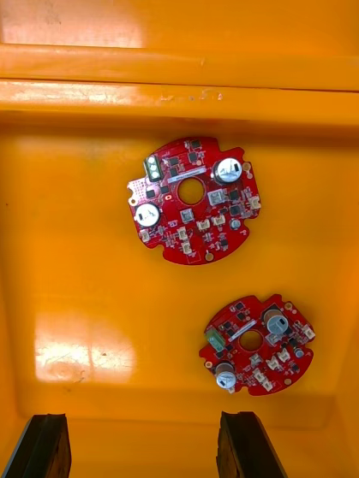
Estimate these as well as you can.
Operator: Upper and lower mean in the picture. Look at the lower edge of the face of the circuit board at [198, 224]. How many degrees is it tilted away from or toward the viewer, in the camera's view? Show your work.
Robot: Normal (right, down, forward): (0.04, 0.09, -0.99)
Result: 3 degrees away from the viewer
